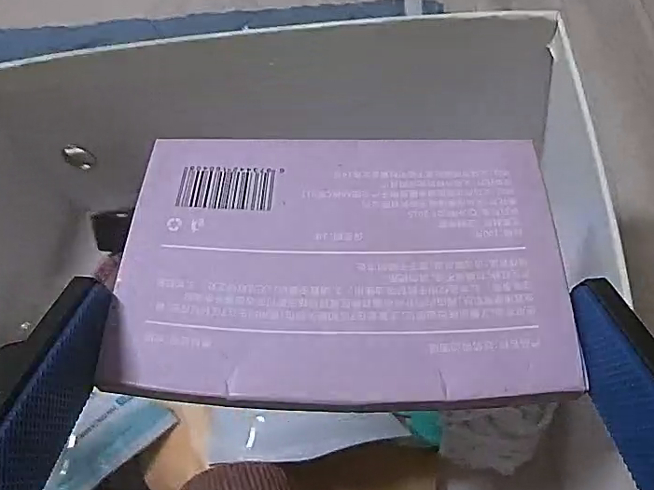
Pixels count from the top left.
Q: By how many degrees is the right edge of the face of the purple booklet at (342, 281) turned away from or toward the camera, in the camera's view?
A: toward the camera by 1 degree
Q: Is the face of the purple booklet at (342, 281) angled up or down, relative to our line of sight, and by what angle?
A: up by 23 degrees
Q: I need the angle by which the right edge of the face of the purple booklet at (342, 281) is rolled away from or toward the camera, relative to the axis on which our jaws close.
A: toward the camera by 2 degrees
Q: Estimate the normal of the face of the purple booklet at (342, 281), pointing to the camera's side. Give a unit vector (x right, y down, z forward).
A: x=-0.05, y=-0.45, z=-0.89
